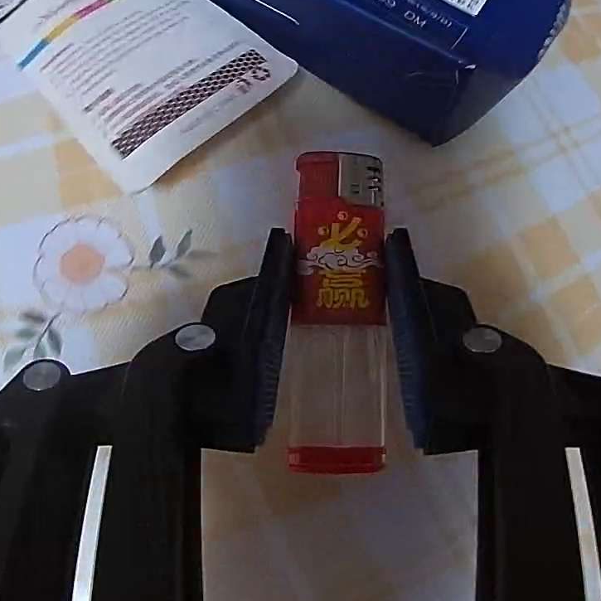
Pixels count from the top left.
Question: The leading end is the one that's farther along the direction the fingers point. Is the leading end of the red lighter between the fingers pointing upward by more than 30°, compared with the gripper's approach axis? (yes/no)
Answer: Yes

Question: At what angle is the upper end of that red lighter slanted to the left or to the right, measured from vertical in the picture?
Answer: 3° right

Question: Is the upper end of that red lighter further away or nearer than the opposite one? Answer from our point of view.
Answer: Further away

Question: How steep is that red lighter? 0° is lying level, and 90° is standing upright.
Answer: 5°

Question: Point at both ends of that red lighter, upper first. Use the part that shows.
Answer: 345,152 and 330,473

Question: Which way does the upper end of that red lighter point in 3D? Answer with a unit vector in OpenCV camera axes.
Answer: (0.07, -0.99, 0.15)

